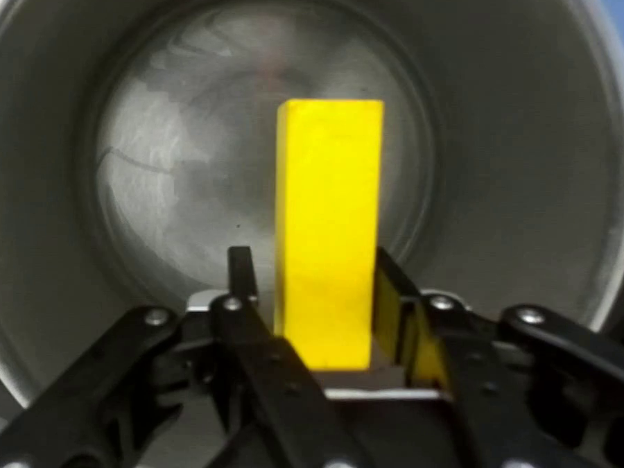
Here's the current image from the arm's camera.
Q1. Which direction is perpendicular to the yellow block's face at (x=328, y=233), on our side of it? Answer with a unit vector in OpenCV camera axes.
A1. x=0.17, y=0.18, z=-0.97

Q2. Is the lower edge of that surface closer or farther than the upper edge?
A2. Farther.

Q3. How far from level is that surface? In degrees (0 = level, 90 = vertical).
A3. 8 deg.

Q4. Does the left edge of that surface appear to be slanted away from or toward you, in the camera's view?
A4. Toward.

